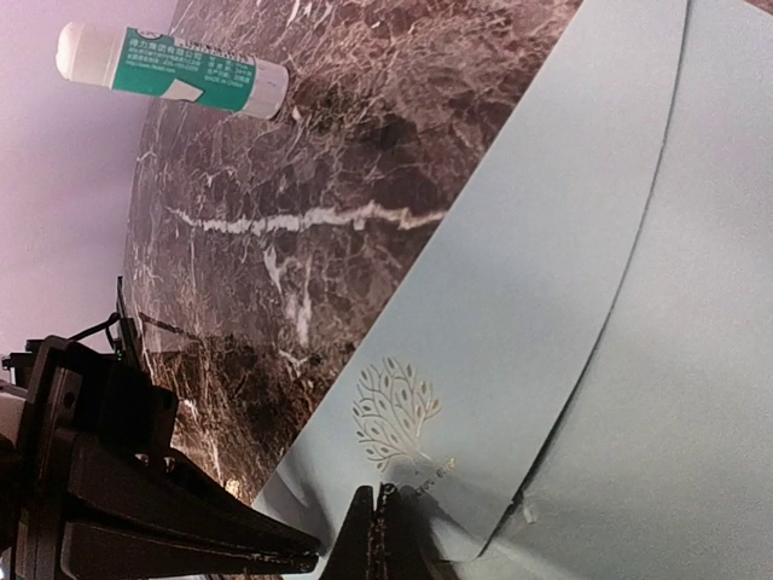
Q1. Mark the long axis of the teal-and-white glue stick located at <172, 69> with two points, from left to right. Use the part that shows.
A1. <56, 50> and <284, 96>

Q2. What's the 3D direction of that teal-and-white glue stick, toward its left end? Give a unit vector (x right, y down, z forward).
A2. (-0.74, -0.02, -0.67)

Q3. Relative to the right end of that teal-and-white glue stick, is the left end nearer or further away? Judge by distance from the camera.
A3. nearer

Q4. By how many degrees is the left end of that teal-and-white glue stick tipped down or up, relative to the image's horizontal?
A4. 12° up

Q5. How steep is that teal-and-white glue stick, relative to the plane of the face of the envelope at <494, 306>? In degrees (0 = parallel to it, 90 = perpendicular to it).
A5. 90°

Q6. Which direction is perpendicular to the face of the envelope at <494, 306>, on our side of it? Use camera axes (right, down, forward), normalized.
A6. (-0.74, -0.03, -0.67)

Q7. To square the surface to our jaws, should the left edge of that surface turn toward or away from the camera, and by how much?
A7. turn it 49° toward the camera

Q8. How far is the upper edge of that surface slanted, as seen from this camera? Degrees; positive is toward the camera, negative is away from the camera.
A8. 0

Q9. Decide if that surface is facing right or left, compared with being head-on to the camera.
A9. left

